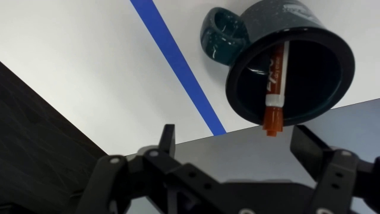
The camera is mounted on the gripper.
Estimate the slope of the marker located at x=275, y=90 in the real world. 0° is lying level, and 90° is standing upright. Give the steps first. Ends: upper x=280, y=41; lower x=270, y=136
Axis, lower to upper (right, down, forward): [0.12, -0.99, 0.05]
Up: [-0.12, 0.66, -0.74]
Result: 45 degrees
